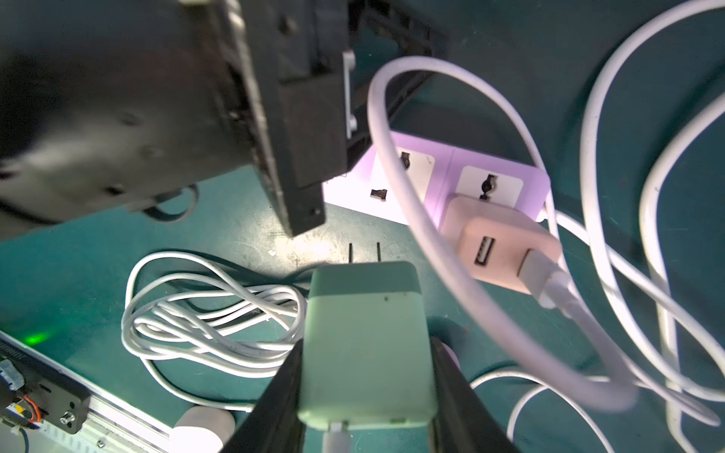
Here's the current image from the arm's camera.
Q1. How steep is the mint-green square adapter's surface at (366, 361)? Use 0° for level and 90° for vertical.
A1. 45°

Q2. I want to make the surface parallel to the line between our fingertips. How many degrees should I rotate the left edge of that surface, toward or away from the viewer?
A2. Turn it 2° toward the viewer

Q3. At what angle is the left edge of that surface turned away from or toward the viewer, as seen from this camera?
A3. 1° away from the viewer

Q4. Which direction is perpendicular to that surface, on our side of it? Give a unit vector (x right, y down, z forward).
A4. x=-0.03, y=-0.44, z=-0.90

